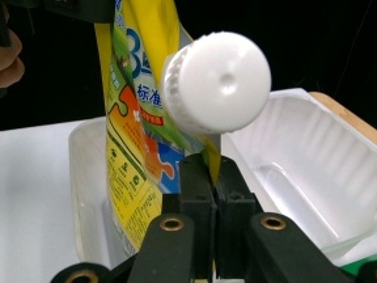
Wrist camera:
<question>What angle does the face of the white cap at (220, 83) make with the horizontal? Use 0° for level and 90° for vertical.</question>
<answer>55°</answer>
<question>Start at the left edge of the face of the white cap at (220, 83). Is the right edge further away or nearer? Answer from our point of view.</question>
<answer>further away</answer>
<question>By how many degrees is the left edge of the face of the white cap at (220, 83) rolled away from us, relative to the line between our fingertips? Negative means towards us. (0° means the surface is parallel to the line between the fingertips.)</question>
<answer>-4</answer>
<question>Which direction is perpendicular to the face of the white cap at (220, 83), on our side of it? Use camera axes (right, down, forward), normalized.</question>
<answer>x=0.10, y=0.10, z=-0.99</answer>
